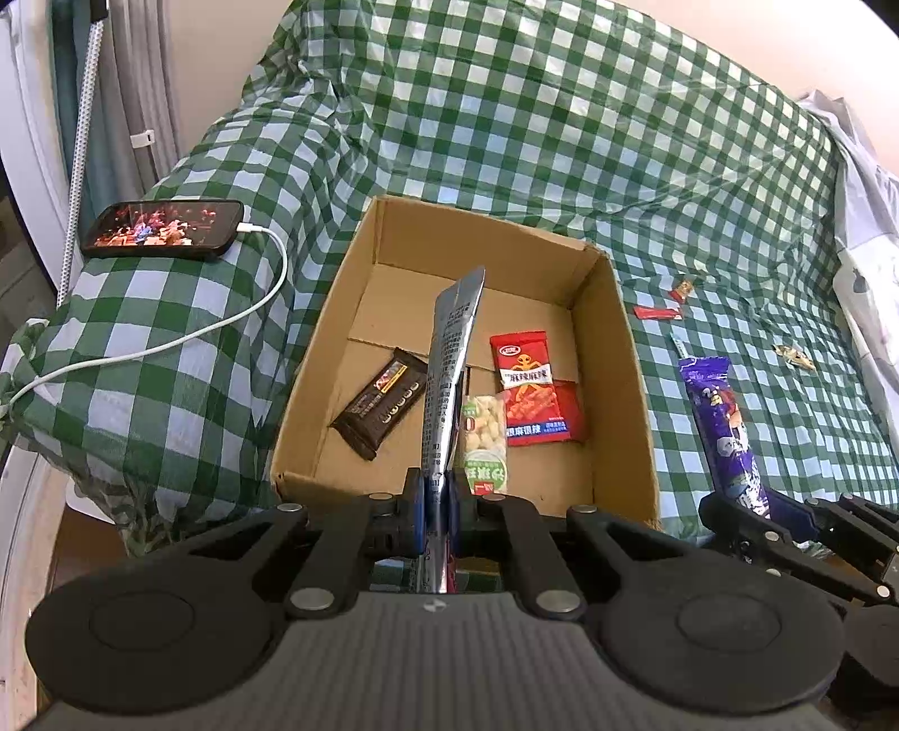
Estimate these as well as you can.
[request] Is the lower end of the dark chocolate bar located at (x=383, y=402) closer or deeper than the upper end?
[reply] Closer
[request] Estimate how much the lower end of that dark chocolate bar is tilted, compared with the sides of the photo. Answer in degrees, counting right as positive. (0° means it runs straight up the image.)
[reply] -38
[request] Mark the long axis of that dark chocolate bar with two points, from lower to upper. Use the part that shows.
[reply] (x=347, y=447) and (x=419, y=356)
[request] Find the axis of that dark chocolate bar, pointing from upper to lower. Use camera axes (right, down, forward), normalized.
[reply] [-0.45, 0.63, -0.64]
